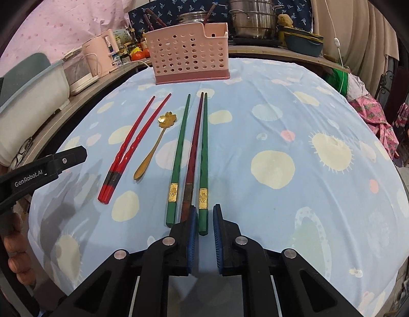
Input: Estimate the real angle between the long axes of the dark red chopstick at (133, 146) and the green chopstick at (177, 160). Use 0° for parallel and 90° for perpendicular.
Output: 10 deg
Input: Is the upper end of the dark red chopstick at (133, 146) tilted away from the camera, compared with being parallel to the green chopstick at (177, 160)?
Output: nope
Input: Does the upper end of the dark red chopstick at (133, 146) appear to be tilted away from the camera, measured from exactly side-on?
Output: yep
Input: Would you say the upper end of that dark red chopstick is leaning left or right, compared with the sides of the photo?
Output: right
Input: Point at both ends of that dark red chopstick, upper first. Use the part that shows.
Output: (171, 93) and (103, 203)
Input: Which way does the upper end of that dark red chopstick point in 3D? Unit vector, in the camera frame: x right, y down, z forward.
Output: (0.16, -0.73, 0.67)
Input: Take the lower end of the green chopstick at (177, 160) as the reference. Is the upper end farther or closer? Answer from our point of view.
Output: farther
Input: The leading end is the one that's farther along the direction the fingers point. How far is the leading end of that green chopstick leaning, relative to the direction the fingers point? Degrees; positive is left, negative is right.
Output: 1
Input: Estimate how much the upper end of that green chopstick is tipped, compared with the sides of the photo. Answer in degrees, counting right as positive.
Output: 8
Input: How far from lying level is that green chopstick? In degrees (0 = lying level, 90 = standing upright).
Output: 2 deg
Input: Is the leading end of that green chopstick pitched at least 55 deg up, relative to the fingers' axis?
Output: nope
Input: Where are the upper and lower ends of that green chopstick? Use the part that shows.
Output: (189, 94) and (169, 227)
